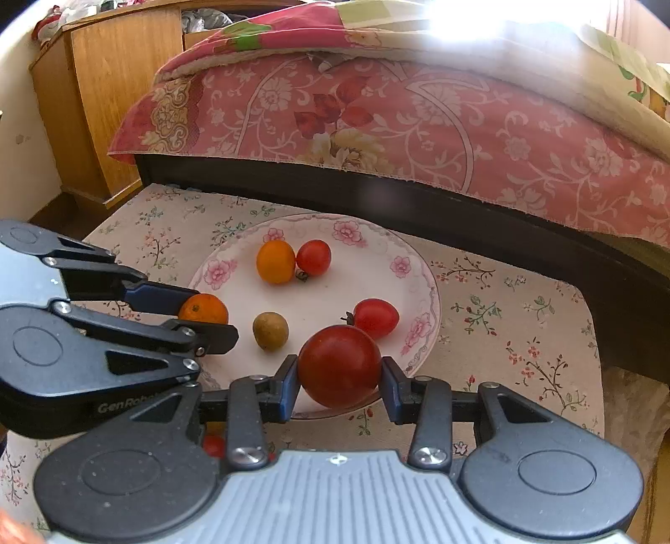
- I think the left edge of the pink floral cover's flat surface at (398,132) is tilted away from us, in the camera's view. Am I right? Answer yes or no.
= Yes.
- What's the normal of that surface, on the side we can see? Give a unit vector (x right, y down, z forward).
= x=-0.38, y=0.35, z=-0.85
